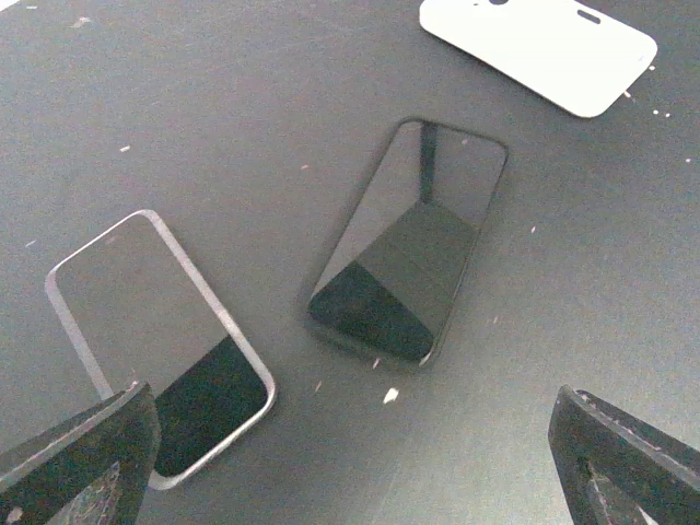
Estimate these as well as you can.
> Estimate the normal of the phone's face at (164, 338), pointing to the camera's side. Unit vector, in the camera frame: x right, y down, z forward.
x=-0.09, y=-0.40, z=-0.91
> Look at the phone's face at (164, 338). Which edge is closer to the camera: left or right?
The right edge
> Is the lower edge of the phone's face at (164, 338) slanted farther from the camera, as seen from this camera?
No
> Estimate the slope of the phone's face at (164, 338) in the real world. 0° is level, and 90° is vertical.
1°
